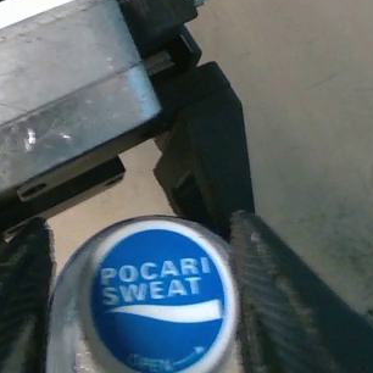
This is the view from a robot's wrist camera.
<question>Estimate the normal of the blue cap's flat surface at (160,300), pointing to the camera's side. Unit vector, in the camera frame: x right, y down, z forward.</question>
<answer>(0.04, -0.47, -0.88)</answer>
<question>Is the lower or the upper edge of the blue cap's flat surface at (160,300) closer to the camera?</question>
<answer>lower</answer>
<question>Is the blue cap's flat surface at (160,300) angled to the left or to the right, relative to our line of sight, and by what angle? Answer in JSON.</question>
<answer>{"direction": "none", "degrees": 0}</answer>
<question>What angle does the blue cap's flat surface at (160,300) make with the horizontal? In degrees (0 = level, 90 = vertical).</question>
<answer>8°</answer>
